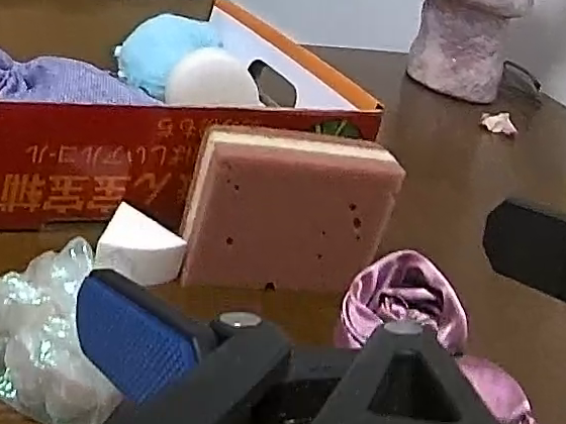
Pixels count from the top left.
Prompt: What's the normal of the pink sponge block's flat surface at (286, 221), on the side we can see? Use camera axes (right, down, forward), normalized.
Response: (0.32, 0.49, -0.82)

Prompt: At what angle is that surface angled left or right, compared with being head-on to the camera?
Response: right by 21°

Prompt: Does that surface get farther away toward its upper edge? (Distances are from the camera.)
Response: no

